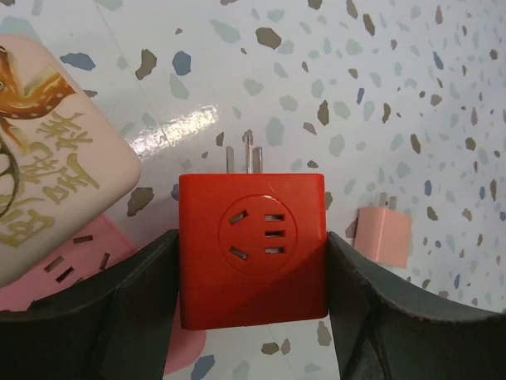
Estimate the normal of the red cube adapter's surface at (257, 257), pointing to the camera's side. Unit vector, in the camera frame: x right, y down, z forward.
[0.12, -0.08, -0.99]
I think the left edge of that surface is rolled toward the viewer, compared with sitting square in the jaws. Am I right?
yes
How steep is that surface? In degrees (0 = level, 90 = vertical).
20 deg
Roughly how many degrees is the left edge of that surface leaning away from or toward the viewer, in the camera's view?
toward by 8 deg
